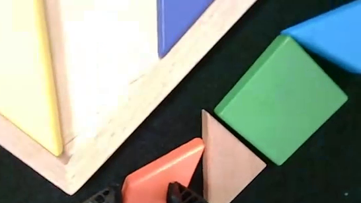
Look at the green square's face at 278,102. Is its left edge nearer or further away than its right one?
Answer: Nearer
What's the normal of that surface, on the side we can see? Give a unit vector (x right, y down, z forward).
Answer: [0.15, 0.20, -0.97]
